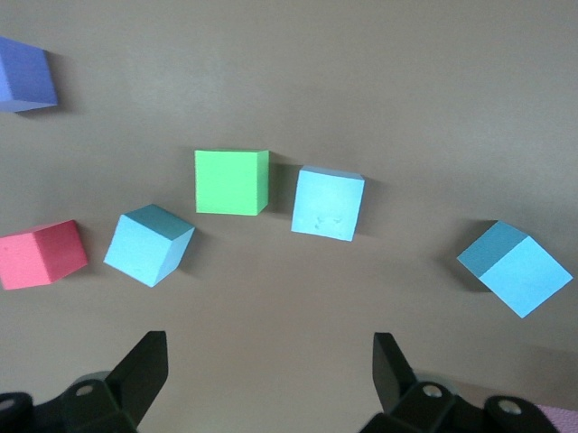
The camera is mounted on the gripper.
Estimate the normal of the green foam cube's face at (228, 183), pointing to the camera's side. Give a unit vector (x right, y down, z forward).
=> x=-0.10, y=0.21, z=-0.97
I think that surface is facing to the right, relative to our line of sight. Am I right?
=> No
